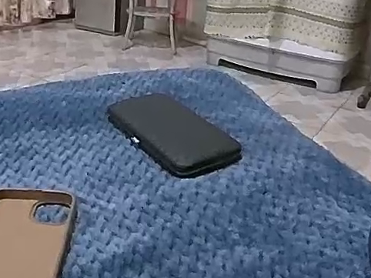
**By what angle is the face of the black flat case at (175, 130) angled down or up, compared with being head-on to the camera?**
60° up

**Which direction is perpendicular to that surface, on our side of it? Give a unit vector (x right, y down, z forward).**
x=0.04, y=-0.86, z=-0.51

